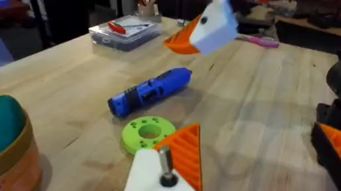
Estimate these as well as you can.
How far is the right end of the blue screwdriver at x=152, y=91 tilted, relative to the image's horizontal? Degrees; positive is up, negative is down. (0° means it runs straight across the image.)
25
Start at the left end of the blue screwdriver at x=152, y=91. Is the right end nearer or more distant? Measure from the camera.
More distant
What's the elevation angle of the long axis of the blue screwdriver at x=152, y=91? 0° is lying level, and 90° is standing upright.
4 degrees
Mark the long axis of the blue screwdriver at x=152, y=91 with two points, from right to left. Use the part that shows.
x=191, y=72 and x=110, y=111
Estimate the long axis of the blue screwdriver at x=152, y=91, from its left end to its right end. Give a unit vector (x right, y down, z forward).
x=0.75, y=-0.39, z=0.54
